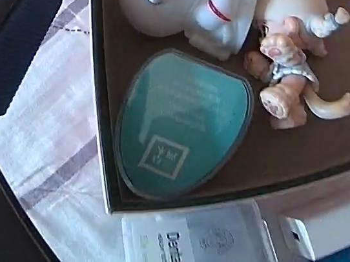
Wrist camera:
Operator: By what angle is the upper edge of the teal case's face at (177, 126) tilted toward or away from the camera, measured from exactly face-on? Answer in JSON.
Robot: {"direction": "away", "degrees": 1}
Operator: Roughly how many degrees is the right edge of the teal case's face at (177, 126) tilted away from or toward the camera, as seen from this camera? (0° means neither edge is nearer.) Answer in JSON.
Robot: {"direction": "none", "degrees": 0}
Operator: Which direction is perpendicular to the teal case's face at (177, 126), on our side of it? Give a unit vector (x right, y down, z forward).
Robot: [-0.01, -0.01, -1.00]
